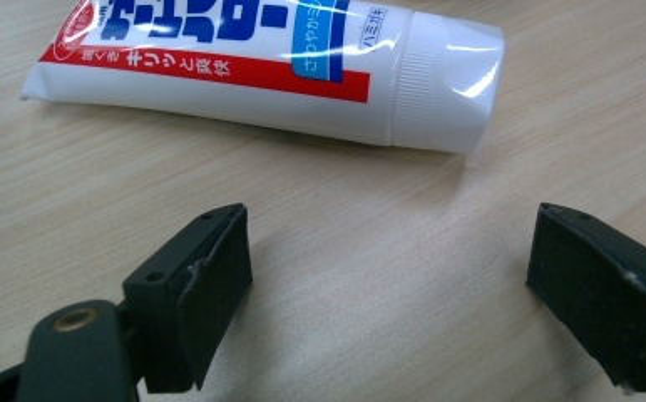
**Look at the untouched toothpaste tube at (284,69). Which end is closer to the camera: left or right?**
right

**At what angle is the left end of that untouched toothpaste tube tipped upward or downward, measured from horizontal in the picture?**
5° up

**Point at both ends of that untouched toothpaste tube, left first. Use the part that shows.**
(11,47) and (496,87)

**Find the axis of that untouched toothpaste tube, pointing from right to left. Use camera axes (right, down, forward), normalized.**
x=-0.95, y=-0.15, z=0.27

